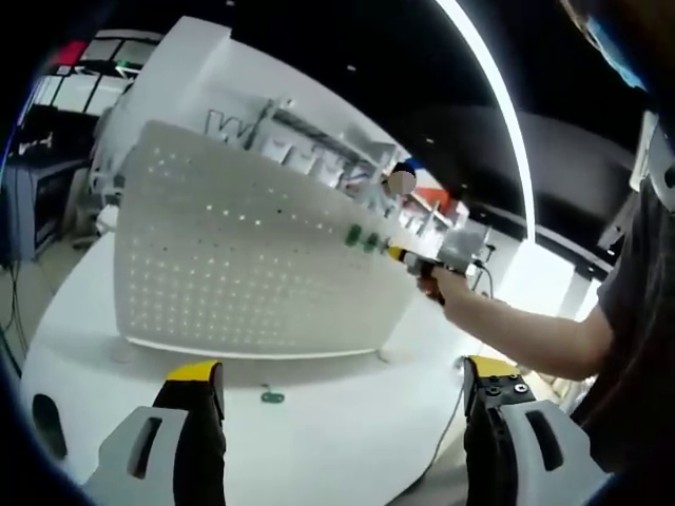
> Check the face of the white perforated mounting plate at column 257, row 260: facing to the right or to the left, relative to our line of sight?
right
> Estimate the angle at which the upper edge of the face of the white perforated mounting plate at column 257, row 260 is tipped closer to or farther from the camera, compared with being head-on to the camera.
26° closer
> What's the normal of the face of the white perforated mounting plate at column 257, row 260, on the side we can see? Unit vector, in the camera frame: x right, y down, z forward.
(0.50, 0.40, -0.77)
